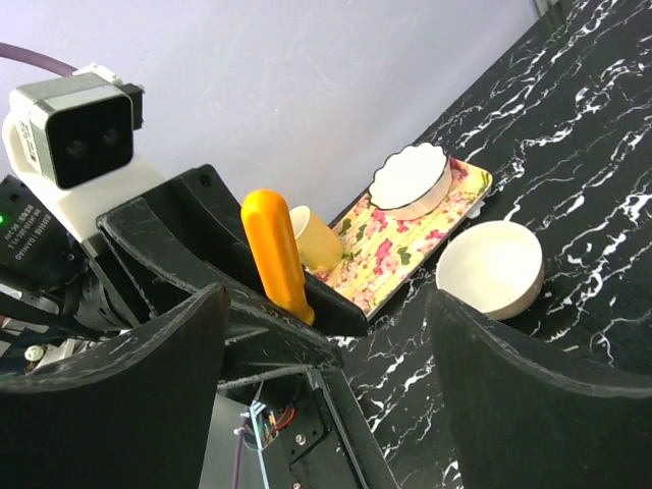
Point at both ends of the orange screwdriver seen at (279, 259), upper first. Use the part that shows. (256, 190) and (301, 327)
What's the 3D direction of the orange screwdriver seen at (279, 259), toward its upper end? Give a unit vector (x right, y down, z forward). (-0.15, -0.72, -0.67)
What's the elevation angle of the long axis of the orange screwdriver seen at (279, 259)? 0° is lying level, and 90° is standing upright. 60 degrees
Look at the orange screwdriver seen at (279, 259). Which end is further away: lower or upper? Lower
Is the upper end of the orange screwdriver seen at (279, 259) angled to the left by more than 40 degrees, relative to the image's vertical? No
